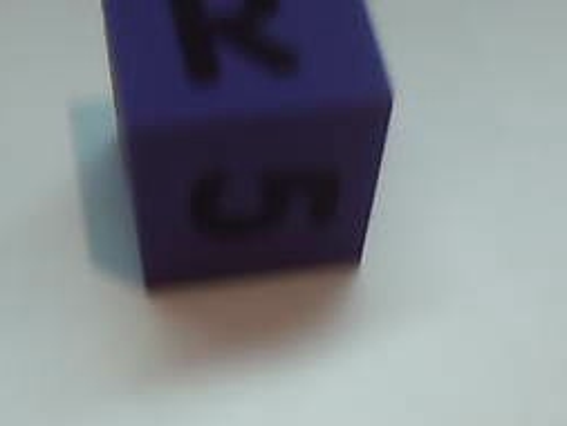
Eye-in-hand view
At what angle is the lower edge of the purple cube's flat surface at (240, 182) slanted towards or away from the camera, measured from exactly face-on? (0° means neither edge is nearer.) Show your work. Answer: Normal (right, down, forward): x=0.19, y=0.75, z=-0.64
Result: away from the camera by 48°
